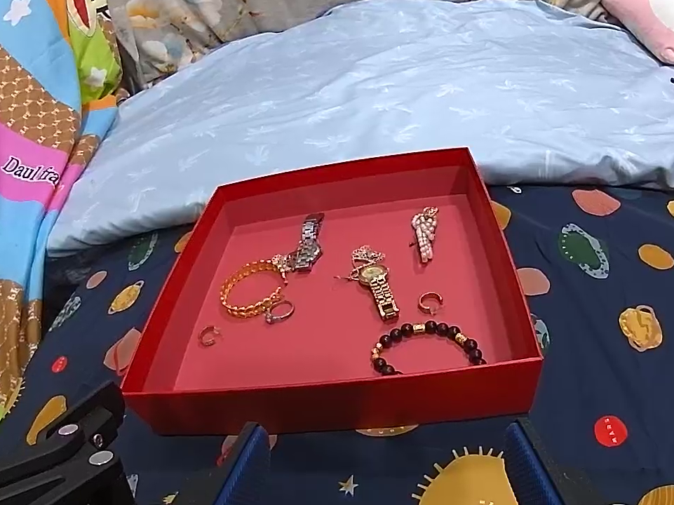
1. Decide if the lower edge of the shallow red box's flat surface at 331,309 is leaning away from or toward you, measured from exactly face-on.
toward me
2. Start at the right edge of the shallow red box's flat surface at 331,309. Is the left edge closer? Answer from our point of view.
no
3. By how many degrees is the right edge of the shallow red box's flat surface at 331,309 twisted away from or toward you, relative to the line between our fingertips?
toward me by 8 deg
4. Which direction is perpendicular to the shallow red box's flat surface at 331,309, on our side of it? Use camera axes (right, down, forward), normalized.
[-0.21, -0.77, -0.61]
